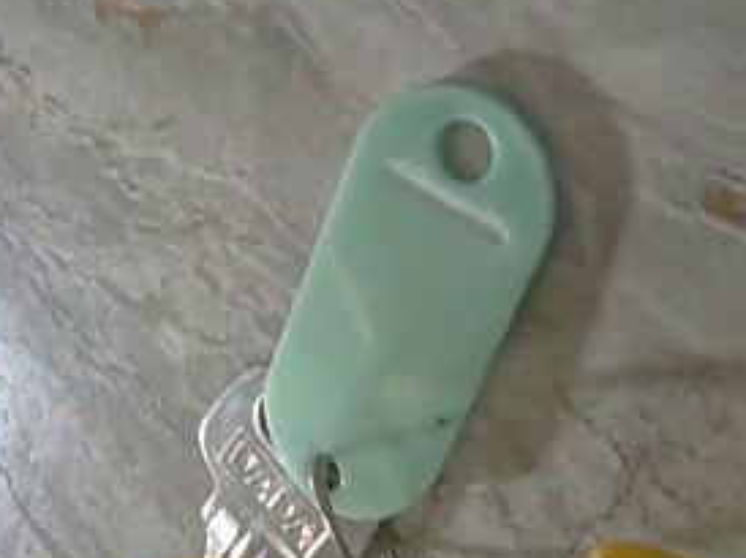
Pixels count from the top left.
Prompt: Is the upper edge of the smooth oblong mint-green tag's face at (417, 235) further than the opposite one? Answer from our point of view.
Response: no

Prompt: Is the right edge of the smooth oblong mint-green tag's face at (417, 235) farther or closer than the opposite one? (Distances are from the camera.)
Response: closer

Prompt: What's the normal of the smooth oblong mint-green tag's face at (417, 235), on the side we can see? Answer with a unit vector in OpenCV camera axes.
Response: x=-0.46, y=0.21, z=-0.86

